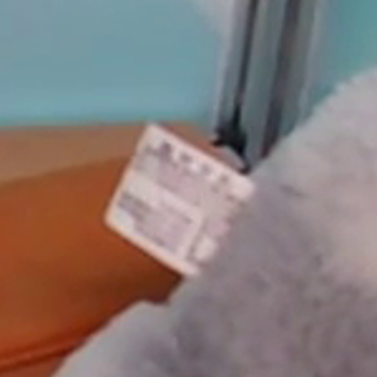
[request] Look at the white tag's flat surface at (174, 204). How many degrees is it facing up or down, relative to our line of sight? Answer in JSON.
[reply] {"direction": "down", "degrees": 2}
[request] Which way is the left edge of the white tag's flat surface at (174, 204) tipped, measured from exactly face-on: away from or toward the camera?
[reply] Away
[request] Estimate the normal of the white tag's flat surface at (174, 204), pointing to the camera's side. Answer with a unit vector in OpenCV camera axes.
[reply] x=-0.19, y=0.02, z=-0.98
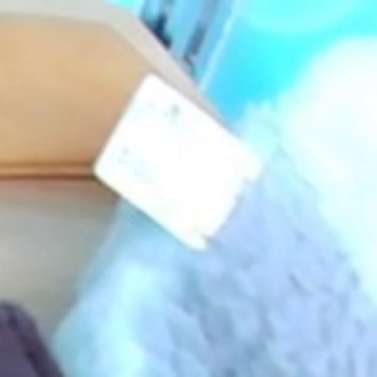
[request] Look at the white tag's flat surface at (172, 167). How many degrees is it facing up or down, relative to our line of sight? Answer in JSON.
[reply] {"direction": "down", "degrees": 14}
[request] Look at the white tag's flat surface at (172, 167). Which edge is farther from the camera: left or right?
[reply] The right edge
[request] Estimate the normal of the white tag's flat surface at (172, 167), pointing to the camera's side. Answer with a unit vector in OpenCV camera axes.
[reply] x=0.27, y=0.25, z=-0.93
